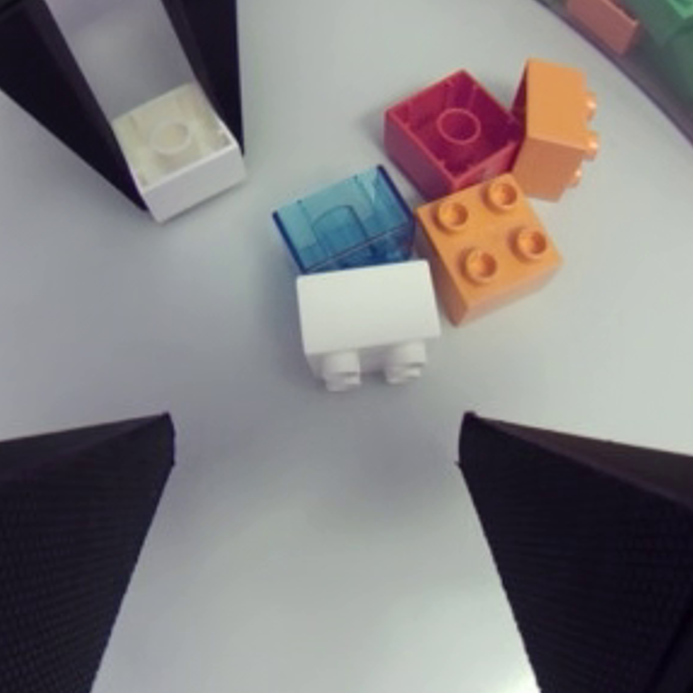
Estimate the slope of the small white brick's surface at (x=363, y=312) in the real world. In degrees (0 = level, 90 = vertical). 4 degrees
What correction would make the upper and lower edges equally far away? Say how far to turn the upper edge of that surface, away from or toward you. Turn it toward me by 14 degrees
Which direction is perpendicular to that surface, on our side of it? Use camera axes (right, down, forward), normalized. [-0.03, -0.18, -0.98]
